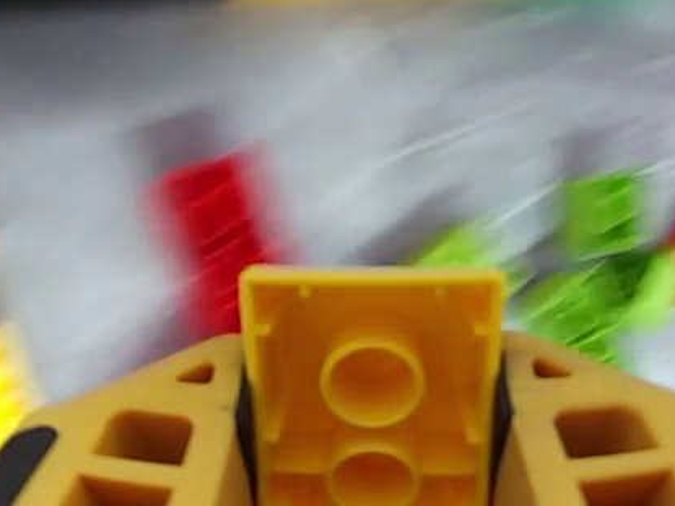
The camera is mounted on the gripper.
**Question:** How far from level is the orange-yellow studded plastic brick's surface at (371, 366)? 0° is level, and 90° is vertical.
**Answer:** 26 degrees.

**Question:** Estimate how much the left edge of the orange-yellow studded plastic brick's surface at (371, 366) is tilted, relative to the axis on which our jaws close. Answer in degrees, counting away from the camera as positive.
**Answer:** 1

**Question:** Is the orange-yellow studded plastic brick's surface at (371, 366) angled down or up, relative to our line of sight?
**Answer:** Down.

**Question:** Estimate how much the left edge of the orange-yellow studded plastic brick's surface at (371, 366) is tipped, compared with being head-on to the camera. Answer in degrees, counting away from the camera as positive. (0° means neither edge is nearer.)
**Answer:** 1

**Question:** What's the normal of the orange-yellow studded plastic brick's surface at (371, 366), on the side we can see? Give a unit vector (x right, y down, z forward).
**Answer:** x=-0.07, y=0.10, z=-0.99

